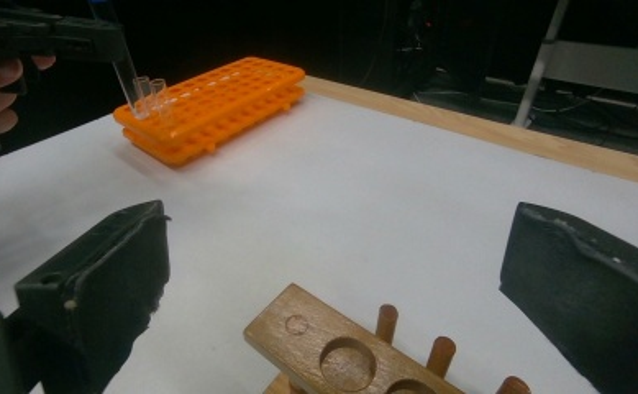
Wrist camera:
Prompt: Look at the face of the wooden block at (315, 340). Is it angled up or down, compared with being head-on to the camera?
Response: up

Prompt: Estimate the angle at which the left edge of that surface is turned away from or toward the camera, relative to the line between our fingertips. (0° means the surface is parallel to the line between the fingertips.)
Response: away by 4 degrees

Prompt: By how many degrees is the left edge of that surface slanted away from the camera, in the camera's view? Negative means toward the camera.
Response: 2

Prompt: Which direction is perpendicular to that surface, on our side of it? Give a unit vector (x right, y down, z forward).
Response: [-0.03, -0.78, -0.63]

